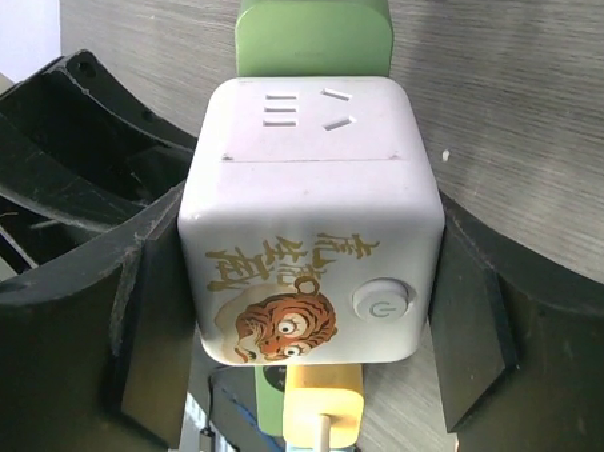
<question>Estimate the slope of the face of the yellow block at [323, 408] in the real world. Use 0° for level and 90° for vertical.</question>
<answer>50°</answer>
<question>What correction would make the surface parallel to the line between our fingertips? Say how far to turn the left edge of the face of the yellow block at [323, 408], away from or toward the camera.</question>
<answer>turn it away from the camera by 1°</answer>
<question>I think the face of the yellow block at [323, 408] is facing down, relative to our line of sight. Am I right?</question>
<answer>yes</answer>
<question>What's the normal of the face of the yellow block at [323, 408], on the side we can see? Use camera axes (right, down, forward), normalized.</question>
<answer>x=-0.02, y=0.55, z=-0.84</answer>
